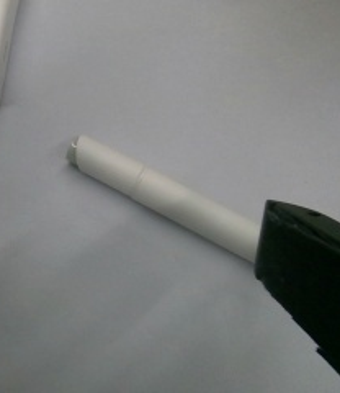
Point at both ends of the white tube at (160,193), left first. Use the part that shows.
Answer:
(70,145) and (261,247)
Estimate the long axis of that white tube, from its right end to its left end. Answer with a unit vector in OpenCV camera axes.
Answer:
x=-0.87, y=-0.48, z=-0.12
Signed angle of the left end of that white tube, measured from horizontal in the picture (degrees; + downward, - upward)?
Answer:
-28
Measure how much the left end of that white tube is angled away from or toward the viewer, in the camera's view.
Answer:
toward by 6 deg
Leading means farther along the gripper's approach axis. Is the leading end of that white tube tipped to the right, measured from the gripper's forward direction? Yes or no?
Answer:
no
